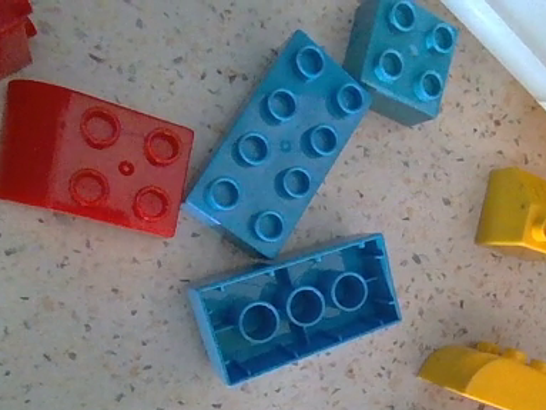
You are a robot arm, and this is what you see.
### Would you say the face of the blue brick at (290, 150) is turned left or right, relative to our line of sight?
right

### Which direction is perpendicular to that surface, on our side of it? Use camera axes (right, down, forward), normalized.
(0.30, -0.07, -0.95)

